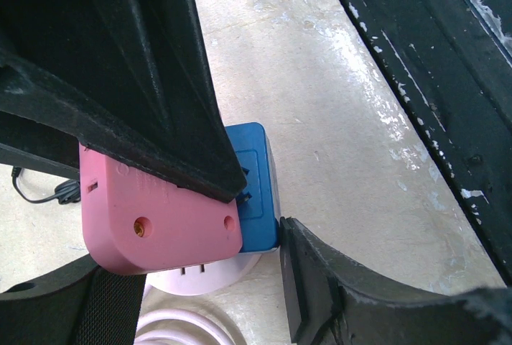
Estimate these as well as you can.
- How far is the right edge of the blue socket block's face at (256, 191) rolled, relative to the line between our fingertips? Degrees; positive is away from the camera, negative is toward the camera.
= -9
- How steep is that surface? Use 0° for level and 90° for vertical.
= 10 degrees
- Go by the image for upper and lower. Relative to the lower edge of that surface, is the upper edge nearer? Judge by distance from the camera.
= No
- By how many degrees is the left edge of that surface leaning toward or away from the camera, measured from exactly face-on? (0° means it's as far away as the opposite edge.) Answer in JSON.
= {"direction": "away", "degrees": 4}
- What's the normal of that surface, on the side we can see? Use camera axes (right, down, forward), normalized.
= x=-0.08, y=-0.25, z=-0.97
